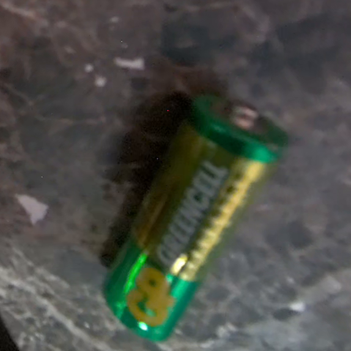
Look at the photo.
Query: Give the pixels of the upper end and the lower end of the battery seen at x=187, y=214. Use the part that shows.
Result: x=248, y=105 and x=125, y=325
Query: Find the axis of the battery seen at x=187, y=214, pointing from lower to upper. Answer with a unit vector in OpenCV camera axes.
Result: [0.43, -0.77, -0.48]
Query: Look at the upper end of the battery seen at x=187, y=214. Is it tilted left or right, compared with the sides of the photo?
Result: right
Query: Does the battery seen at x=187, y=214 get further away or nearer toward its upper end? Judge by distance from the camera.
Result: nearer
